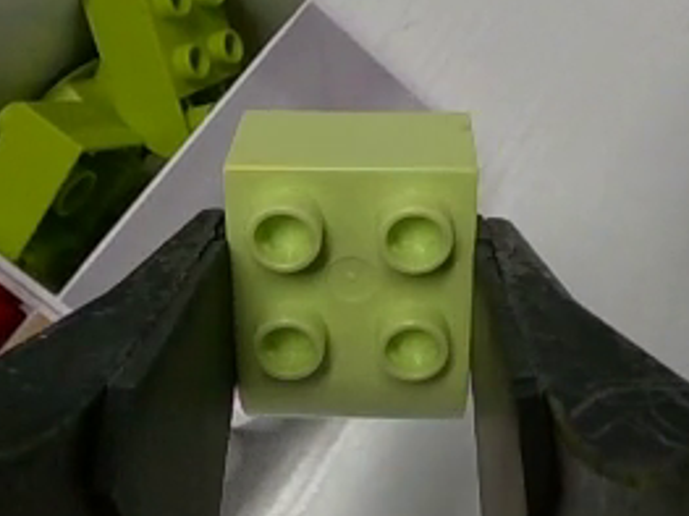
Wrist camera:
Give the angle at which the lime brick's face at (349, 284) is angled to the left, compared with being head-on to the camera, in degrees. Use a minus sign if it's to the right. 3
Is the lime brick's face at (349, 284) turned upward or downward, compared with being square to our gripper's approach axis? upward
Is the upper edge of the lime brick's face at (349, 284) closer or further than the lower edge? closer
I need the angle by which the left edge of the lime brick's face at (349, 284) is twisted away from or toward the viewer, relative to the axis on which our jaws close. 0°
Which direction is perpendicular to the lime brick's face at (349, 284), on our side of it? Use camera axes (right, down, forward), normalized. [-0.05, 0.46, -0.89]
